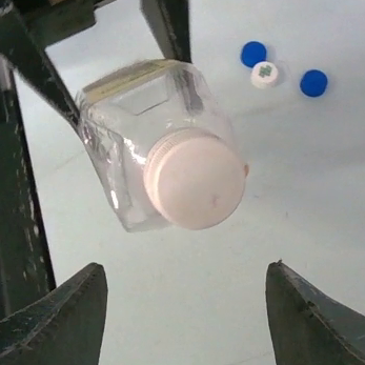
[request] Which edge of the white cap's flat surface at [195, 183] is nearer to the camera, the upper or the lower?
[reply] the upper edge
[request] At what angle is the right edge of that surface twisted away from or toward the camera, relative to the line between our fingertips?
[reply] away from the camera by 13 degrees
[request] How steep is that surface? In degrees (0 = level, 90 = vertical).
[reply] 41 degrees
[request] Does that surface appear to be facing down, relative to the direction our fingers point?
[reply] no
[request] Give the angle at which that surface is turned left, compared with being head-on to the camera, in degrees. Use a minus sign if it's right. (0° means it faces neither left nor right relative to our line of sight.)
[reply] -14
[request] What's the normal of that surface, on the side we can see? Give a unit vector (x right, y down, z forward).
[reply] (0.21, 0.27, -0.94)
